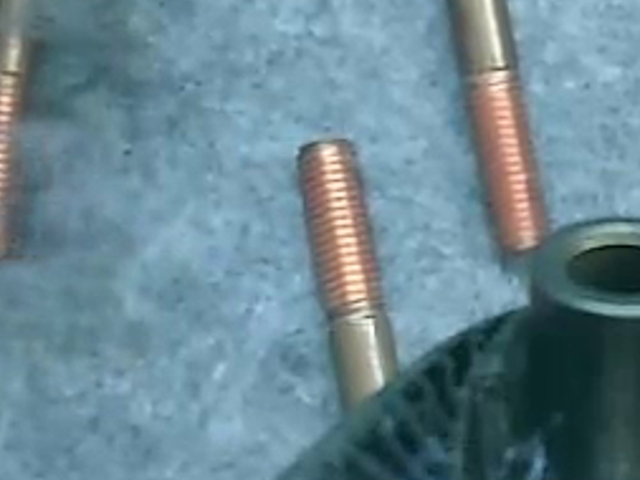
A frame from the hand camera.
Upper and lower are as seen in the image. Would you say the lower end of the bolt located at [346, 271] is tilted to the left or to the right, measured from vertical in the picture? right
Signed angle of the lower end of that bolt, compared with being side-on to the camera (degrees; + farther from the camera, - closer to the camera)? -8
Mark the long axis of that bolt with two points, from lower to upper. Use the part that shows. [373, 403] and [319, 141]
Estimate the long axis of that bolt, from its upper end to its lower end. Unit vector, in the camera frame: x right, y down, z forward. x=0.20, y=0.97, z=-0.16
